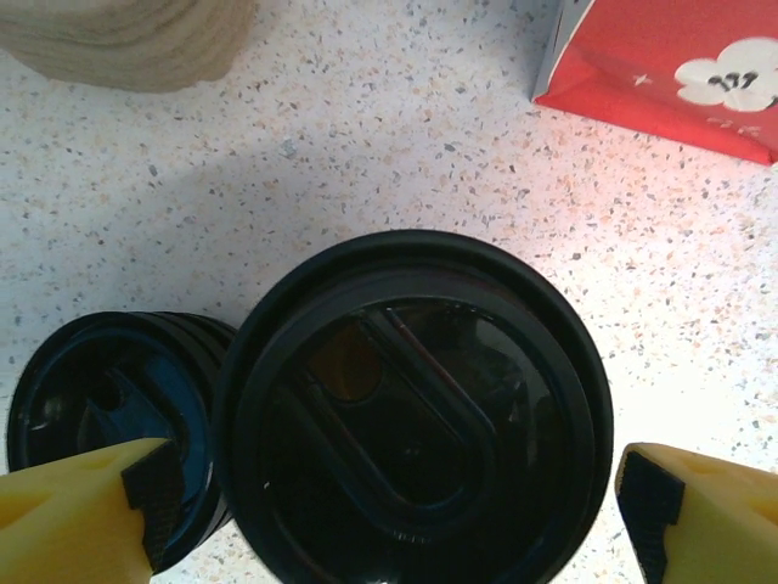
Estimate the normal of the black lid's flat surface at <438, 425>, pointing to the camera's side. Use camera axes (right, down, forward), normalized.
[0.02, 0.04, -1.00]
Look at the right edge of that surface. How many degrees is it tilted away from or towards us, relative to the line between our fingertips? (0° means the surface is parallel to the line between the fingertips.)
Away from us by 3°.
